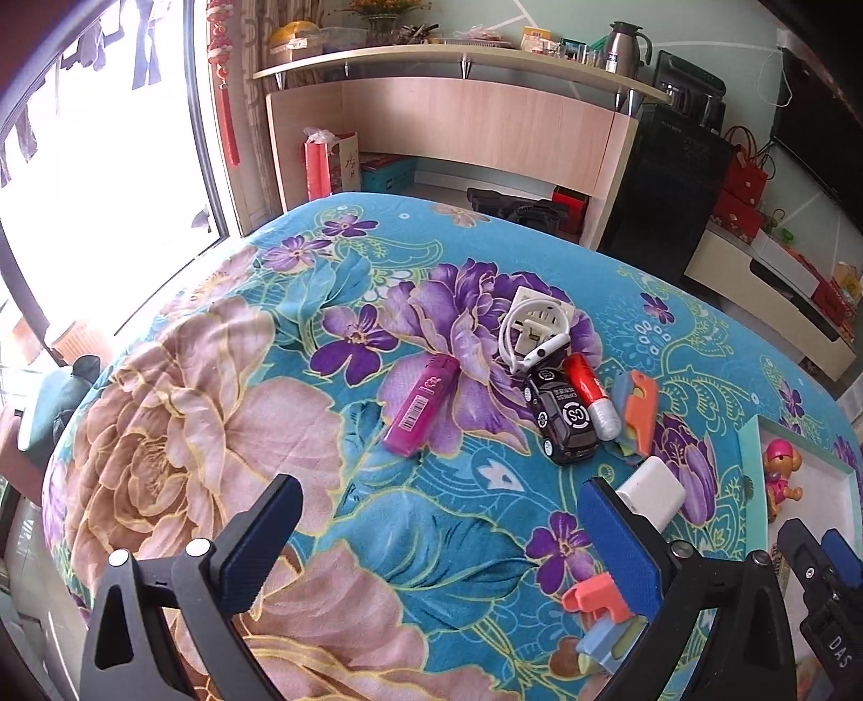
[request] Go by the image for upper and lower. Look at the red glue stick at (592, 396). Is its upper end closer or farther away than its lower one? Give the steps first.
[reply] Ends: upper (569, 355); lower (614, 438)
Axis, lower to upper (right, down, forward): (-0.11, -0.63, 0.77)
Result: Farther away.
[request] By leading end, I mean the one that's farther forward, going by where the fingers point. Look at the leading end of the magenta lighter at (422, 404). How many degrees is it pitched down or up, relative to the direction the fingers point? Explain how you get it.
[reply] Ends: upper (448, 354); lower (397, 455)
Axis, lower to upper (right, down, forward): (0.38, -0.68, 0.63)
Fingers: (0.01, -0.18, 0.98)
Result: 37° up.
